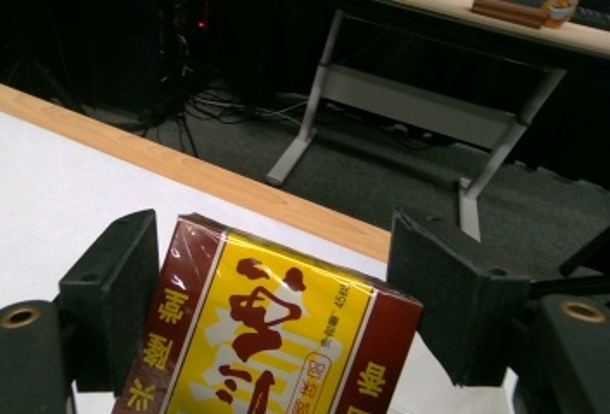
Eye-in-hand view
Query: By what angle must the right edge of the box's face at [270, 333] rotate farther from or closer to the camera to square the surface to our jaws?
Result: Turn it farther from the camera by 5°
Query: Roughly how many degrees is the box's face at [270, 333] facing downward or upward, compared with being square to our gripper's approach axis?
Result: Up by 19°
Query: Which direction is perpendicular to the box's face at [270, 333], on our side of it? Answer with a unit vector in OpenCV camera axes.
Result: (0.09, -0.02, -1.00)
